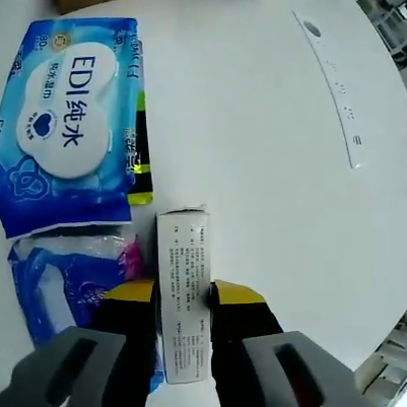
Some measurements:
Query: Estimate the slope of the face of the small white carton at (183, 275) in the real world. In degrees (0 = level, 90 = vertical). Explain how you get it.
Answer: Normal (right, down, forward): x=0.21, y=-0.20, z=-0.96
Up: x=0.30, y=-0.02, z=-0.95
Result: 12°
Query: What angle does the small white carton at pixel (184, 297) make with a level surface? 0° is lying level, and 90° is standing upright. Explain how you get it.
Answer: Ends: lower (187, 383); upper (181, 209)
Axis, upper to lower (right, down, forward): x=0.05, y=0.99, z=-0.14
Up: x=0.30, y=-0.02, z=-0.95
Result: 7°
